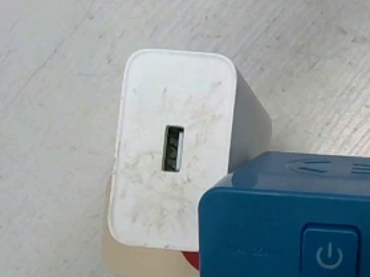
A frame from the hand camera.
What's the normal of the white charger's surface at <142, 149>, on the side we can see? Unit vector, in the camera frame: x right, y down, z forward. x=-0.33, y=-0.22, z=-0.92
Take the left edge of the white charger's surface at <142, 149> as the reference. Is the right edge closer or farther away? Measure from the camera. Closer.
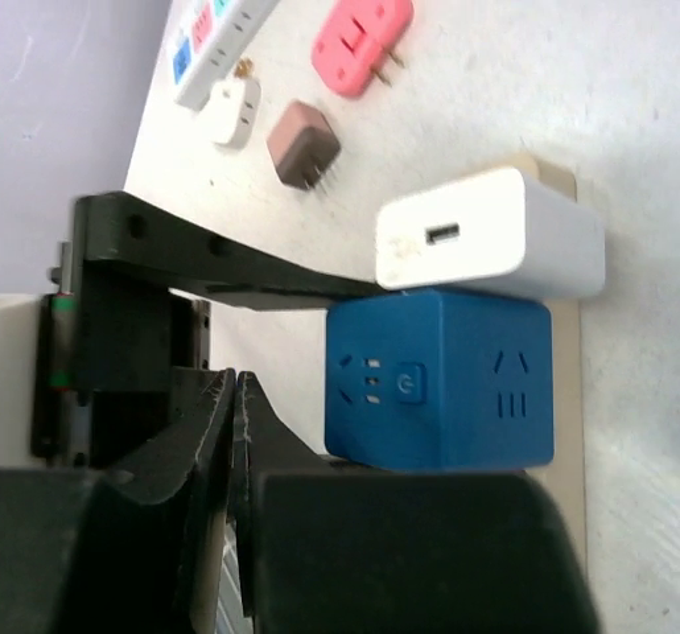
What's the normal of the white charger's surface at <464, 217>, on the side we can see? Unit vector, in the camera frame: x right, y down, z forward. x=-0.70, y=-0.11, z=-0.70
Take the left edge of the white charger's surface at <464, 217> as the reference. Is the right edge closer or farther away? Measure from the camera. Closer.
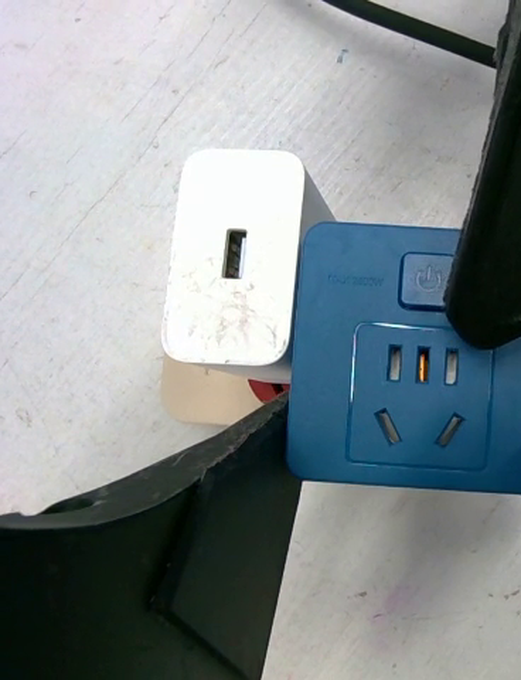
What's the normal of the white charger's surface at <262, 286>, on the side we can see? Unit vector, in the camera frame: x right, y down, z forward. x=-0.33, y=-0.16, z=-0.93
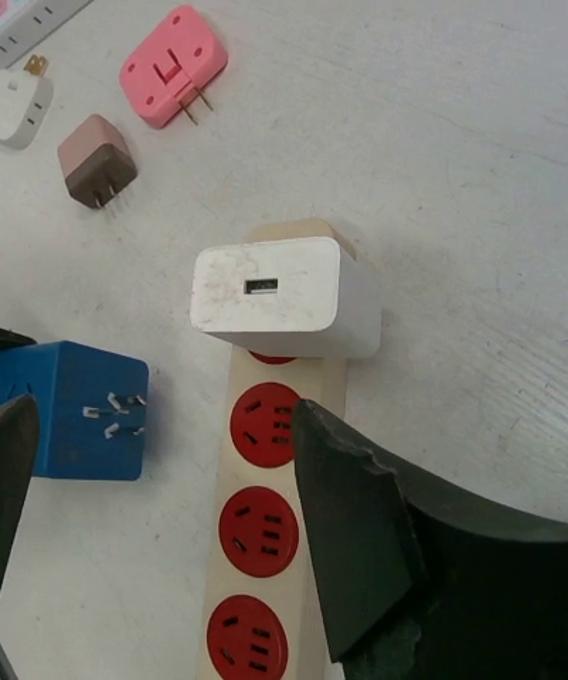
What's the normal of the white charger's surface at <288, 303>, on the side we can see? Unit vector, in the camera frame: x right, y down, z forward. x=-0.39, y=-0.19, z=-0.90
